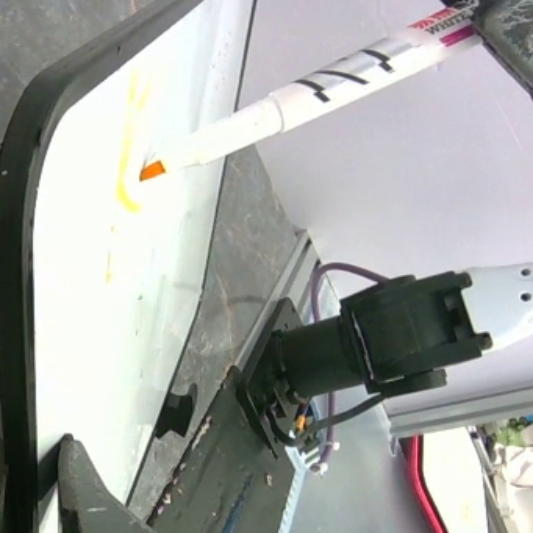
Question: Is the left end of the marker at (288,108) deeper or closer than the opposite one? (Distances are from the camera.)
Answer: closer

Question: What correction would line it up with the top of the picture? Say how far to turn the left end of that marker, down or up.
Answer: turn it 25° up

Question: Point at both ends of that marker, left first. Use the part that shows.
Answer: (140,176) and (479,20)

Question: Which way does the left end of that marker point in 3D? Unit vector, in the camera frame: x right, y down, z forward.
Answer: x=-0.93, y=0.36, z=-0.09

